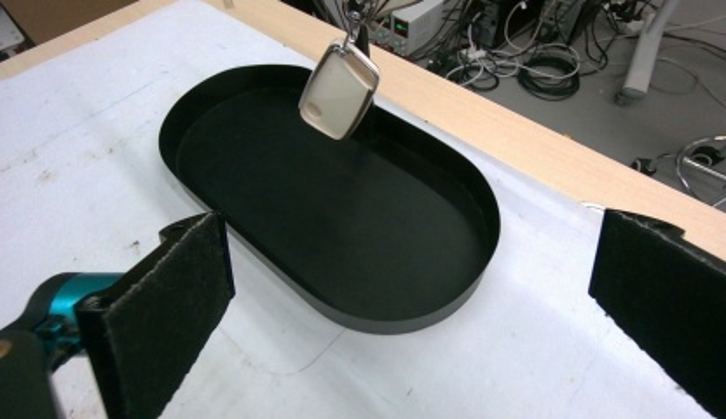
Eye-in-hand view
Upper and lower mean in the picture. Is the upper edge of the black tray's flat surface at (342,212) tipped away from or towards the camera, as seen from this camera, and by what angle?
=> 34° away.
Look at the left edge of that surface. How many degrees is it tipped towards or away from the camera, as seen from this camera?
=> 6° away.
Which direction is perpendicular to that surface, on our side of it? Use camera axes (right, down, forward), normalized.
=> [-0.05, -0.56, -0.83]
